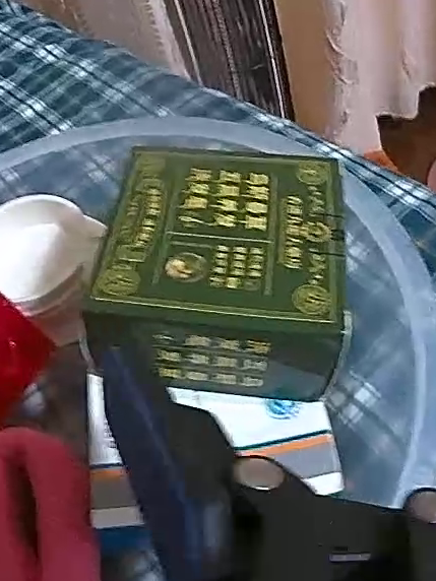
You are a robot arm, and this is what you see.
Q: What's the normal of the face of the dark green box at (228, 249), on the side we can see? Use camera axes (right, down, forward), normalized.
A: [0.04, -0.63, -0.77]
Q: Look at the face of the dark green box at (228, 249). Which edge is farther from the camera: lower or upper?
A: upper
